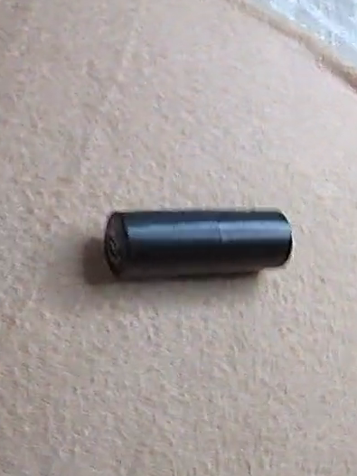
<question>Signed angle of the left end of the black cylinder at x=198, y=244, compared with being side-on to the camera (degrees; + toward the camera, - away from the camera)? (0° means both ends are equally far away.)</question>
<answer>27</answer>
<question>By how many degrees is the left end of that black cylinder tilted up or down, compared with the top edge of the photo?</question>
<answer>3 degrees down.</answer>
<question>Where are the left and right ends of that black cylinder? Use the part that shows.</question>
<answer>x=104, y=250 and x=292, y=240</answer>
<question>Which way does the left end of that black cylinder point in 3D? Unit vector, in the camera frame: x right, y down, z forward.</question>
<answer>[-0.91, 0.06, -0.40]</answer>
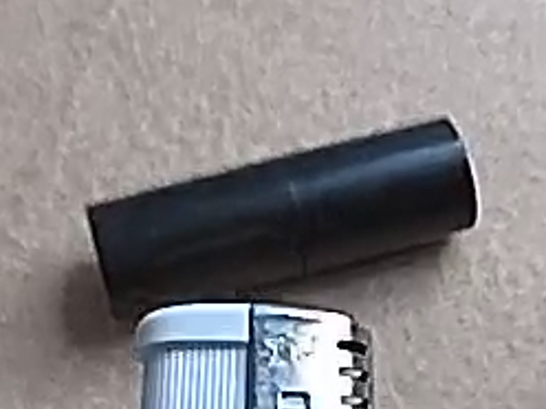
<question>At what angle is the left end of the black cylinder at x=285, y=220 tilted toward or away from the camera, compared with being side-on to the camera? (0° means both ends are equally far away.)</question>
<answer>7 degrees toward the camera.</answer>
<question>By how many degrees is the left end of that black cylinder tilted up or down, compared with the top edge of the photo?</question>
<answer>14 degrees down.</answer>
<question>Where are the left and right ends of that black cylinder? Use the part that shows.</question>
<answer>x=98, y=268 and x=472, y=172</answer>
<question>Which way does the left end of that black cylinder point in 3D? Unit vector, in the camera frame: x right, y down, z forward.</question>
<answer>[-0.96, 0.25, -0.12]</answer>
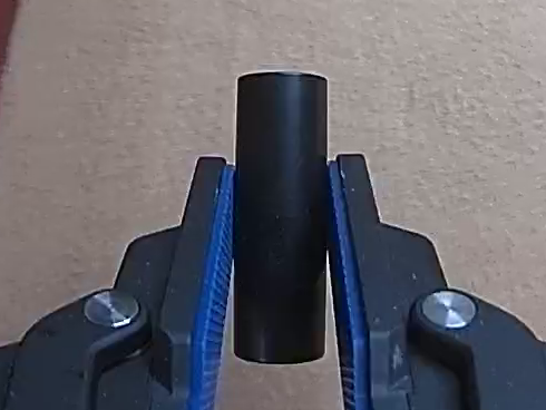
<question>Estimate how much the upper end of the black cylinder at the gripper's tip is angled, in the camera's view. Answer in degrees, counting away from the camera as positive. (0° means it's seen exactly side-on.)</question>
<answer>-5</answer>
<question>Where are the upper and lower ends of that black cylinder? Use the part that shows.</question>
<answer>x=276, y=72 and x=284, y=363</answer>
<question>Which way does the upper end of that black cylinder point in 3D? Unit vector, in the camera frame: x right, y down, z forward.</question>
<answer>[-0.03, -1.00, -0.07]</answer>
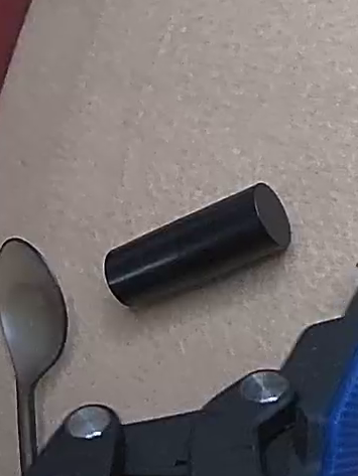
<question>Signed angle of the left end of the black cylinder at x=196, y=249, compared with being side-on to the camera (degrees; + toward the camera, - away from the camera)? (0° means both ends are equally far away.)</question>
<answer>-32</answer>
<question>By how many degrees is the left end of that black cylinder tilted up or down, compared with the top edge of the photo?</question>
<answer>22 degrees down.</answer>
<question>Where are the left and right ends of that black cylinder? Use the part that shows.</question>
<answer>x=108, y=286 and x=286, y=212</answer>
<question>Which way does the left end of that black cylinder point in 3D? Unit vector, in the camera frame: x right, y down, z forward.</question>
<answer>[-0.78, 0.33, 0.53]</answer>
